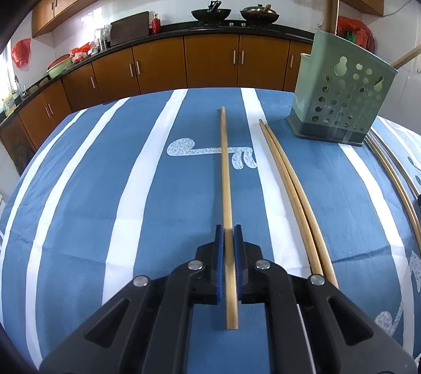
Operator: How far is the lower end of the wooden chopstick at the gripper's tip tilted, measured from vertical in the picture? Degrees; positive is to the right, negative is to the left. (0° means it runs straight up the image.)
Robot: 3
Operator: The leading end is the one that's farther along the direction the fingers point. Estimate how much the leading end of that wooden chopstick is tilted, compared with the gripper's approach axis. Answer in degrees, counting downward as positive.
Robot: -36
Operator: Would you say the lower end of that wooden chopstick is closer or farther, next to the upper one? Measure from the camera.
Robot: Closer
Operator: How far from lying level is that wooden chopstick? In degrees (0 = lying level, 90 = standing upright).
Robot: 1°
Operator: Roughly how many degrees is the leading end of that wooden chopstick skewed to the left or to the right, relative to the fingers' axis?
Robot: Left by 3°
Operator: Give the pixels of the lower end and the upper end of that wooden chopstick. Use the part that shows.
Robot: (233,329) and (222,106)
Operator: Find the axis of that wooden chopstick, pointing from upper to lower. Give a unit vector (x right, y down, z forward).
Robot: (-0.02, 0.77, -0.63)
